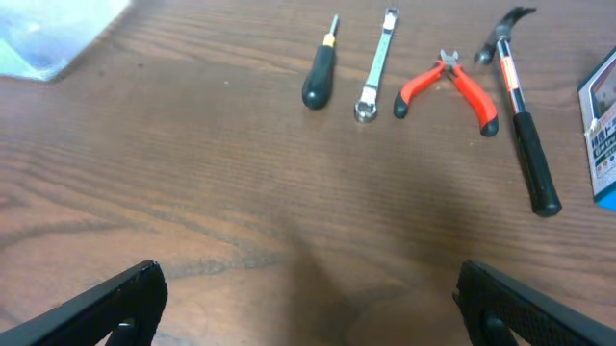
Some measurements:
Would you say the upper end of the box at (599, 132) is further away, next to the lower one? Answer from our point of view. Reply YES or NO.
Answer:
YES
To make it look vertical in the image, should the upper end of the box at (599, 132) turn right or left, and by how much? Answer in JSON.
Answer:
{"turn": "right", "degrees": 5}
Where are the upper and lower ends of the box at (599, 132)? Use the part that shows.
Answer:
(593, 53) and (606, 210)
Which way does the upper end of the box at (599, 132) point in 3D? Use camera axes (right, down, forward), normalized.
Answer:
x=0.34, y=-0.83, z=0.44
